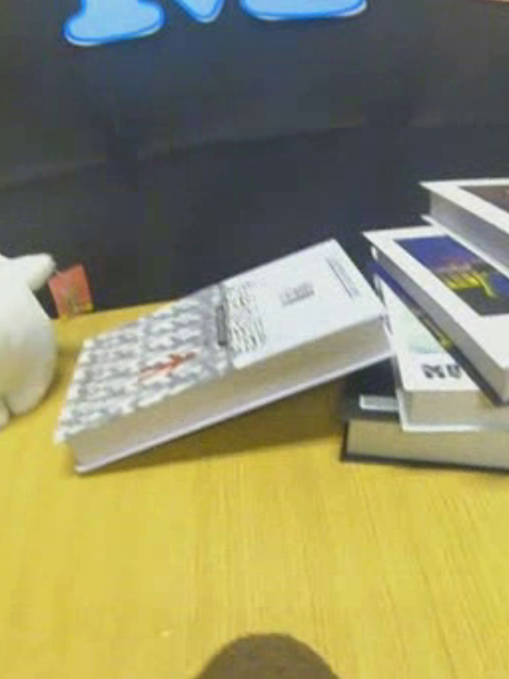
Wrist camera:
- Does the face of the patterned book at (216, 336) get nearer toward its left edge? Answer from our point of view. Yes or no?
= No
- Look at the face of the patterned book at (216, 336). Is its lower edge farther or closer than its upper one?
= Closer
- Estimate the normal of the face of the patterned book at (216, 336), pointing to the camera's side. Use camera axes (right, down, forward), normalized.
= x=-0.40, y=-0.81, z=-0.42
